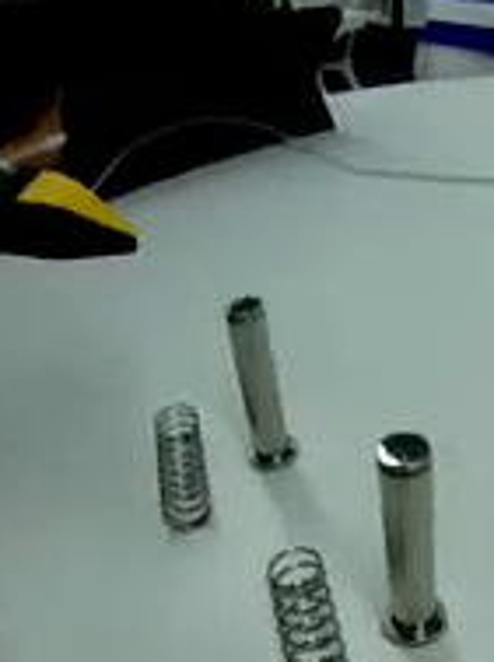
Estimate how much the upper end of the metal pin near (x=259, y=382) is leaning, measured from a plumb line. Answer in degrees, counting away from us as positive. -2
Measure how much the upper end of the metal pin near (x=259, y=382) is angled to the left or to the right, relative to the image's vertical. left by 12°
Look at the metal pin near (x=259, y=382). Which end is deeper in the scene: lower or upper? lower
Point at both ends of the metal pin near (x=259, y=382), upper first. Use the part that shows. (x=241, y=299) and (x=278, y=466)
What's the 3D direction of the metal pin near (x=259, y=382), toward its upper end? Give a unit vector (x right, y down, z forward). (-0.19, -0.85, -0.48)
